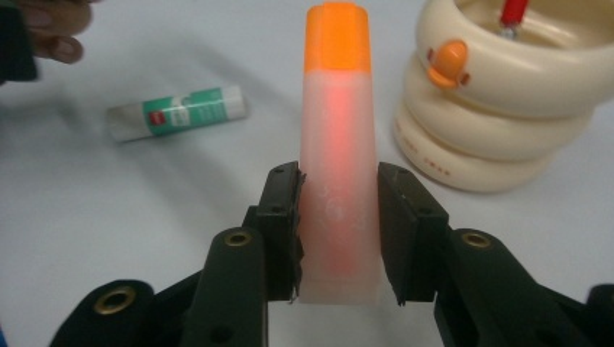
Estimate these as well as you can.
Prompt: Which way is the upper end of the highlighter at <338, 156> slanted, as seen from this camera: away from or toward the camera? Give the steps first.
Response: Ends: upper <337, 1>; lower <340, 304>
Axis, lower to upper (right, down, forward): [0.02, -0.96, 0.27]
Result: Away

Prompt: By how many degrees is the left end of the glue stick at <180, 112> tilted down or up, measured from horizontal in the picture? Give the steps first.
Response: Ends: left <108, 127>; right <243, 99>
Result: 12° down

